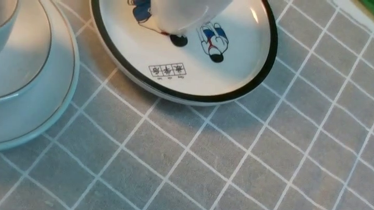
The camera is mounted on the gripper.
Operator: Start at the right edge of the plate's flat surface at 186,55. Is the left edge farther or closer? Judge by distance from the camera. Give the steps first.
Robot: Normal (right, down, forward): (0.40, -0.47, -0.79)
Result: Closer
